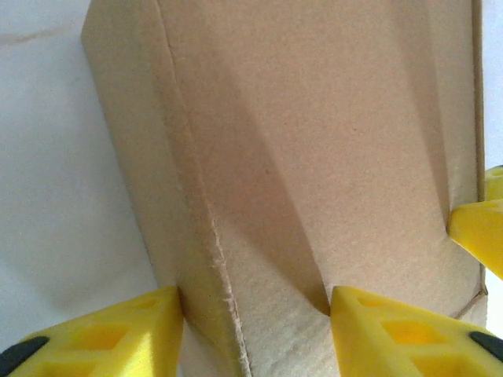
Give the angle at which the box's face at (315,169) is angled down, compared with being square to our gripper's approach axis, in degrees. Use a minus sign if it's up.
-18
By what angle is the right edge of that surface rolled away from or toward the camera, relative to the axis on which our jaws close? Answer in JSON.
{"direction": "away", "degrees": 35}
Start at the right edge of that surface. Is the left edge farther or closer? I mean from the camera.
Closer
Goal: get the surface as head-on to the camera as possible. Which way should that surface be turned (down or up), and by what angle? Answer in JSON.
{"turn": "up", "degrees": 4}
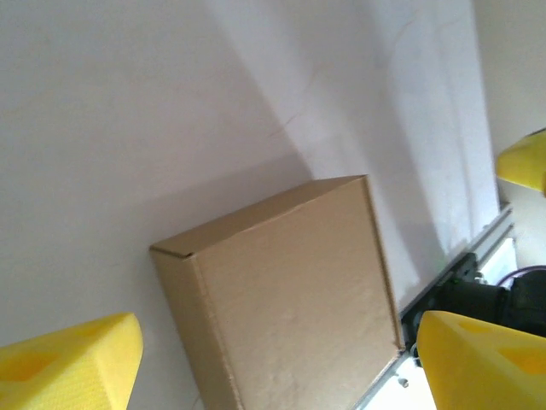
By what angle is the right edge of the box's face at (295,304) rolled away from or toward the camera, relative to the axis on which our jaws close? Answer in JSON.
{"direction": "away", "degrees": 40}
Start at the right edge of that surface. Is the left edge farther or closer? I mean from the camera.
Closer
